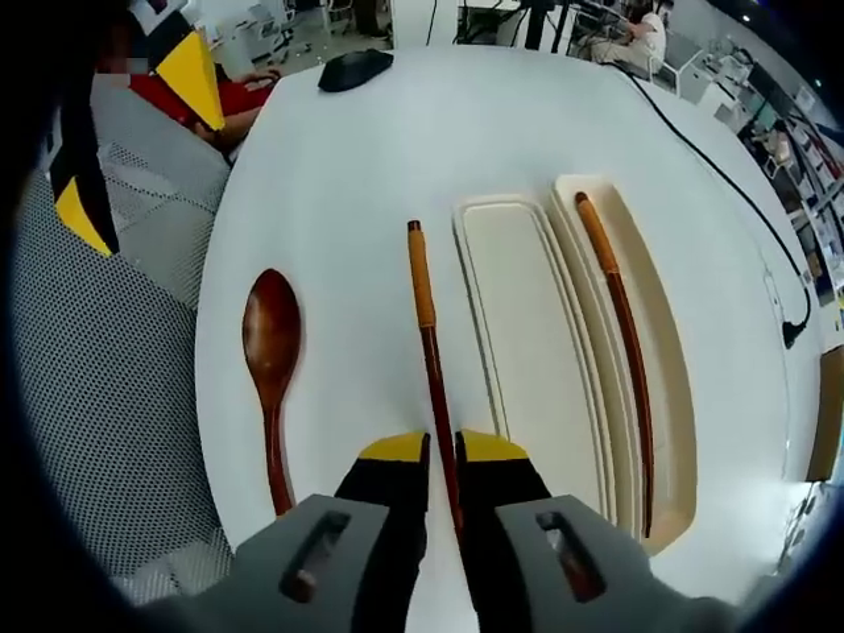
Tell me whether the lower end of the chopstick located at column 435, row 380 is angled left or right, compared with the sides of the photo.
right
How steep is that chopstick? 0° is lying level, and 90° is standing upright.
1°
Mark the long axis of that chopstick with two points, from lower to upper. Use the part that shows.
column 460, row 537 and column 412, row 220
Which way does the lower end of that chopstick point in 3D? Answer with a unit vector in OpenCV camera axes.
(0.13, 0.95, -0.30)
